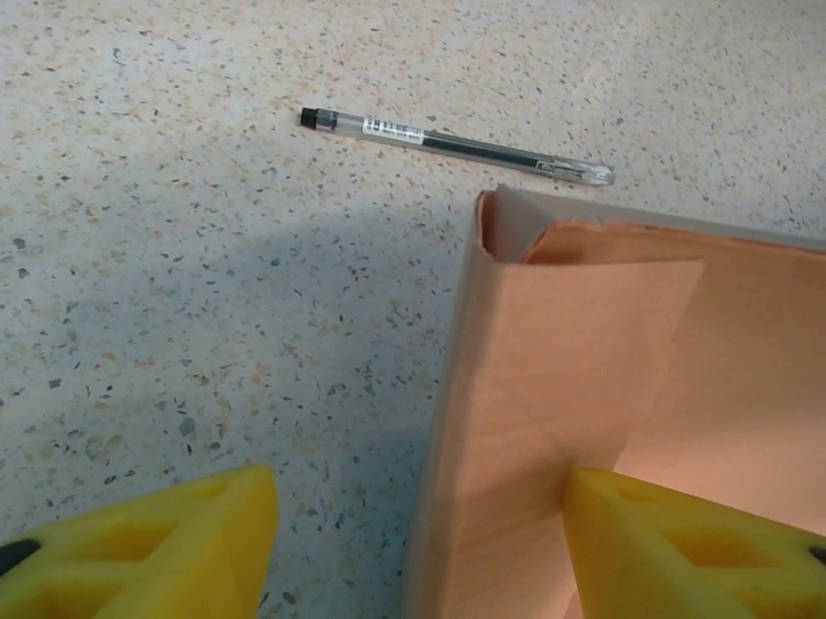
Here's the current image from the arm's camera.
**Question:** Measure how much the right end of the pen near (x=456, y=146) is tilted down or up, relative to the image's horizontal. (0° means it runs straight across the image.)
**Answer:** 12 deg down

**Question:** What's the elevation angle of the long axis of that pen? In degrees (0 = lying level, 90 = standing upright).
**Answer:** 0 deg

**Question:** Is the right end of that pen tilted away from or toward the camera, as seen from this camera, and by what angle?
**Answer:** 12 deg away

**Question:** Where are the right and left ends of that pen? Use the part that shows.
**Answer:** (x=614, y=180) and (x=300, y=114)

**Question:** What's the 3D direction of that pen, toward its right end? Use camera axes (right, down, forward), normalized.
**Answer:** x=0.97, y=0.15, z=0.17

